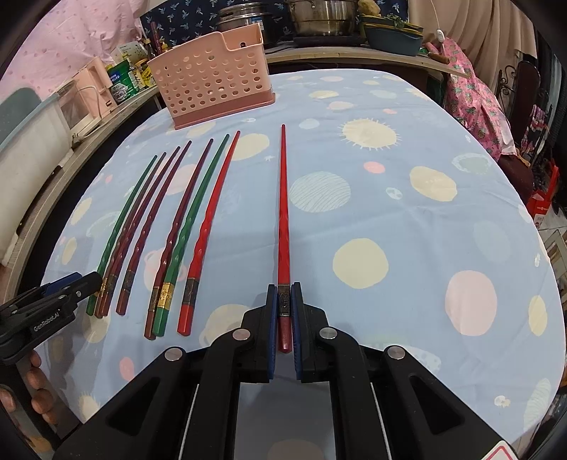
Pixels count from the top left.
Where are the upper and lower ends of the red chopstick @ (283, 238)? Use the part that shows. (283, 124) and (284, 352)
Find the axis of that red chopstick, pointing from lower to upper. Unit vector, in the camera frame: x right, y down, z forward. (0.00, -0.78, 0.63)
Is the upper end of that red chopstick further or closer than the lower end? Further
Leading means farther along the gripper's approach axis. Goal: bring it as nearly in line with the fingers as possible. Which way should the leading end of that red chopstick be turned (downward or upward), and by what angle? Turn it down by 38°
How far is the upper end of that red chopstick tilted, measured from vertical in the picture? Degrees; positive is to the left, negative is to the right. 0
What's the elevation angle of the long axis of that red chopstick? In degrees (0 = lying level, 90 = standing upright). 2°
